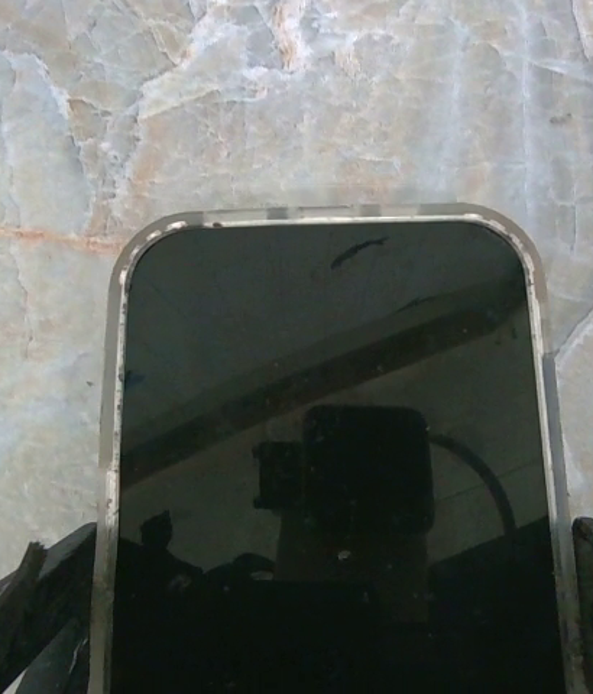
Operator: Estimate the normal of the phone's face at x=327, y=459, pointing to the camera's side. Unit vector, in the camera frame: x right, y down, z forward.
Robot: x=-0.08, y=-0.23, z=-0.97
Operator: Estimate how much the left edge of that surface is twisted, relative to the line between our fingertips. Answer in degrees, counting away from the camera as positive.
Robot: 0
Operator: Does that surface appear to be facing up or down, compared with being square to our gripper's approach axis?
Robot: up
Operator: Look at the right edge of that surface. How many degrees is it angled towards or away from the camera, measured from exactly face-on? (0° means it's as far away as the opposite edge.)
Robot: towards by 1°
